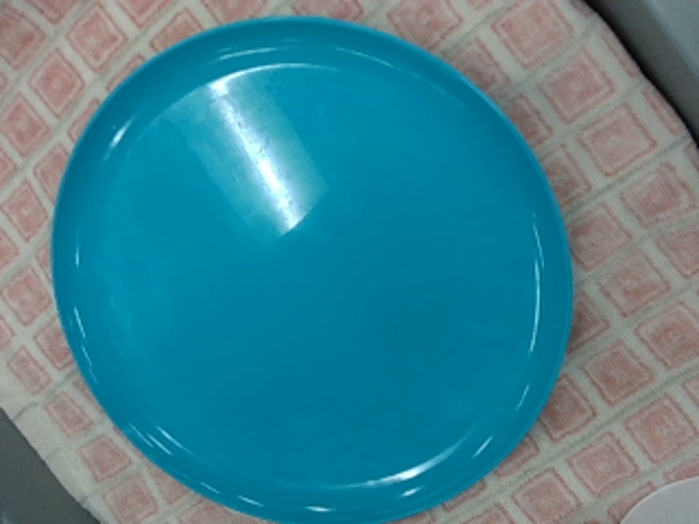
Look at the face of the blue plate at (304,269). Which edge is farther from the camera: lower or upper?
the lower edge
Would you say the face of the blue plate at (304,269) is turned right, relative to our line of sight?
no
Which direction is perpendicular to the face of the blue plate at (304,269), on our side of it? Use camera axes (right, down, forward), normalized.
x=-0.19, y=0.21, z=-0.96
